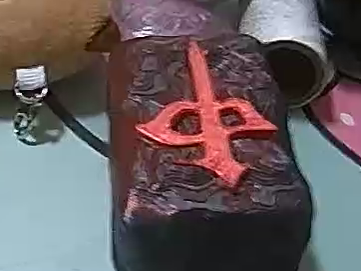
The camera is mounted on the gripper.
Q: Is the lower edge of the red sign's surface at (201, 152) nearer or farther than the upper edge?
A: Nearer.
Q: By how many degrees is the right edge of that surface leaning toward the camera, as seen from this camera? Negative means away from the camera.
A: -8
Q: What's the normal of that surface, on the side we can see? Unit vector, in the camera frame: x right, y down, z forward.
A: [0.08, -0.67, -0.74]
